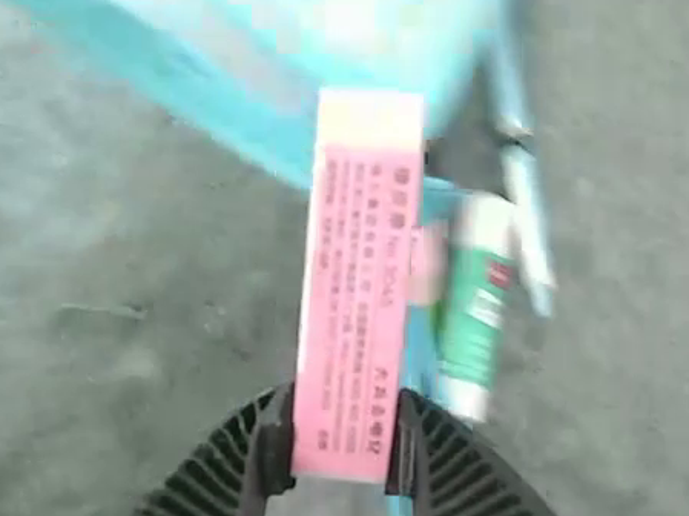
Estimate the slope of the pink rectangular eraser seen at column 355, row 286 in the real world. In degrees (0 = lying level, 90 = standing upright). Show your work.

Ends: upper column 372, row 90; lower column 338, row 479
Axis, lower to upper (right, down, forward): [0.09, -0.99, -0.07]
Up: [0.08, -0.29, -0.95]
Result: 21°

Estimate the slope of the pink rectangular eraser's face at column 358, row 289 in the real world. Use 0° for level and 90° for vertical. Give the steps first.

Normal (right, down, forward): [-0.05, 0.06, -1.00]
Up: [0.08, -0.29, -0.95]
Result: 22°

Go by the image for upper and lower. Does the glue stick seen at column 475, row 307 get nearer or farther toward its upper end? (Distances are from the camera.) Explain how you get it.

Ends: upper column 489, row 193; lower column 461, row 420
Axis, lower to upper (right, down, forward): [0.15, -0.96, 0.22]
Result: farther

